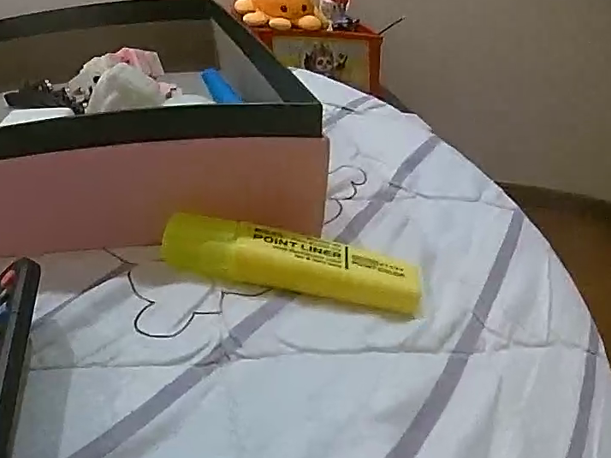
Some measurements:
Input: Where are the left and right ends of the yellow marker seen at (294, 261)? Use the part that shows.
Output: (162, 235) and (421, 294)
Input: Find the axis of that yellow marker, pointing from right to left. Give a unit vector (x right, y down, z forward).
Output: (-0.99, -0.16, -0.01)
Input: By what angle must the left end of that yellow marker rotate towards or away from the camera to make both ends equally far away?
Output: 0°.
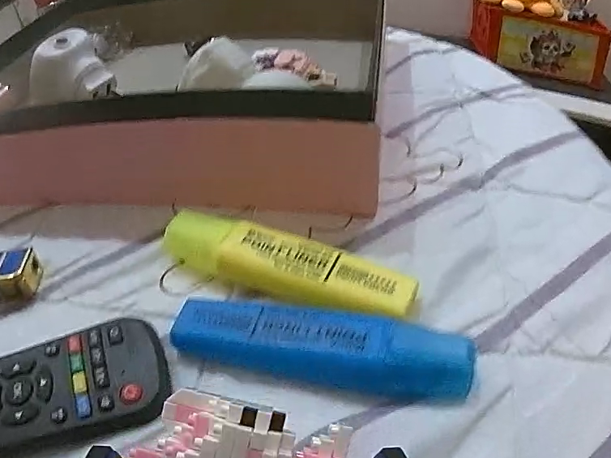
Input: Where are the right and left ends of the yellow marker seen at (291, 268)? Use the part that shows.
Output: (418, 305) and (162, 234)
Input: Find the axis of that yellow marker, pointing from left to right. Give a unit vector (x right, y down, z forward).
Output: (0.92, 0.22, -0.32)
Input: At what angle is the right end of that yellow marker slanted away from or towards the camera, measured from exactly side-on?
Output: Towards by 20°.
